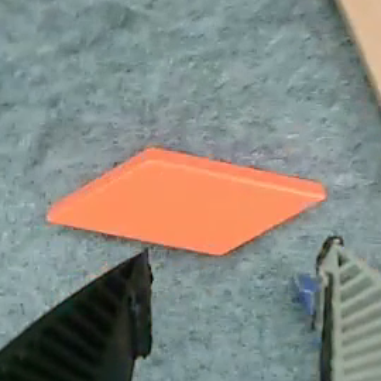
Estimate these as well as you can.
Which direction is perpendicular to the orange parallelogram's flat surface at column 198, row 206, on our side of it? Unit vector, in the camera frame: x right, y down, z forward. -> [-0.04, 0.49, -0.87]
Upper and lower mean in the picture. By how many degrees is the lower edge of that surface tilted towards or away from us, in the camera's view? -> 31° away
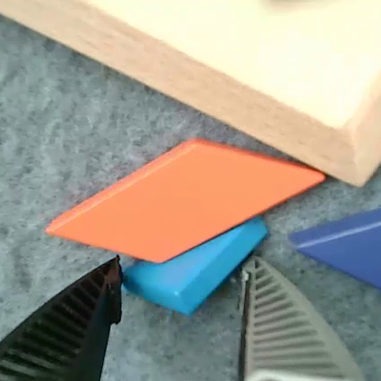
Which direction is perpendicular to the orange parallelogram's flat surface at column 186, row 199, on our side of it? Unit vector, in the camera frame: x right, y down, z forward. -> [0.00, 0.30, -0.95]
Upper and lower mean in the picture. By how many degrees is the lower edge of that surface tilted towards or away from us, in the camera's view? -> 19° away
